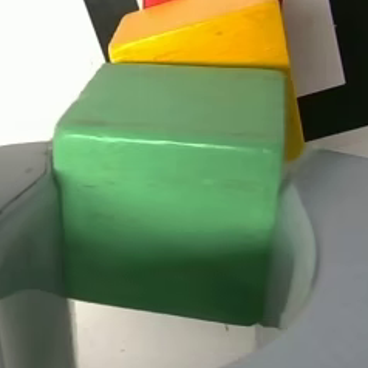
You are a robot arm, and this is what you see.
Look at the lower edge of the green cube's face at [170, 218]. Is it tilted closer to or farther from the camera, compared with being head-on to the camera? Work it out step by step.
Normal (right, down, forward): (-0.12, 0.39, -0.91)
Result: farther from the camera
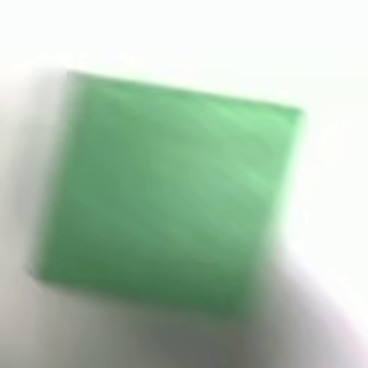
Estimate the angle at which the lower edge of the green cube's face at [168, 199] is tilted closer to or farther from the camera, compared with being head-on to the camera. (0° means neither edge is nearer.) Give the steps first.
Normal (right, down, forward): (0.09, 0.11, -0.99)
Result: 7° farther from the camera
